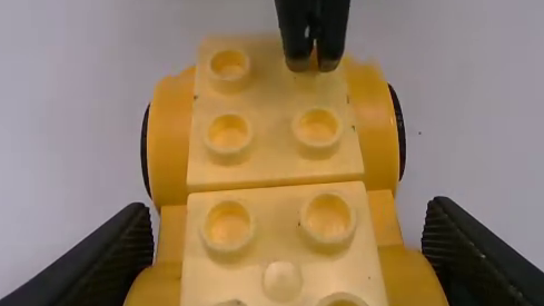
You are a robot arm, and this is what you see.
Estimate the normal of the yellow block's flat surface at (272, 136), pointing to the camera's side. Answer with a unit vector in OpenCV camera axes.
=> (-0.03, -0.44, -0.90)
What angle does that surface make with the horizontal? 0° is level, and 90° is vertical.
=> 4°
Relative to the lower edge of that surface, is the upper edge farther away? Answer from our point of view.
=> yes
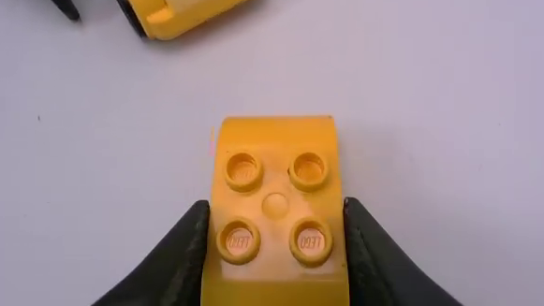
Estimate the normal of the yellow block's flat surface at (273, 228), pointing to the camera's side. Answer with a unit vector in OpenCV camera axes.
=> (-0.10, -0.32, -0.94)
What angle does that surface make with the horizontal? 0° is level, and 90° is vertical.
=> 6°
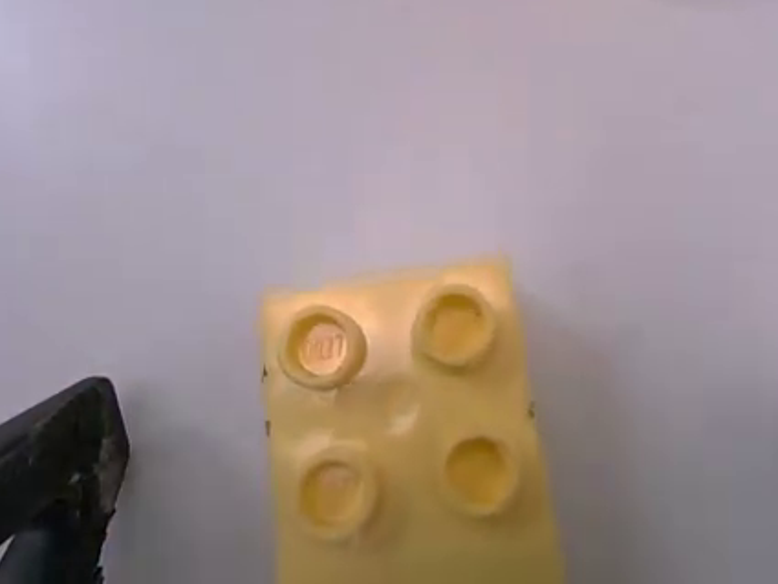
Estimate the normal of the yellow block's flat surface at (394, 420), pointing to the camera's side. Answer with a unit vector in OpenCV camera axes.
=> (-0.03, -0.08, -1.00)
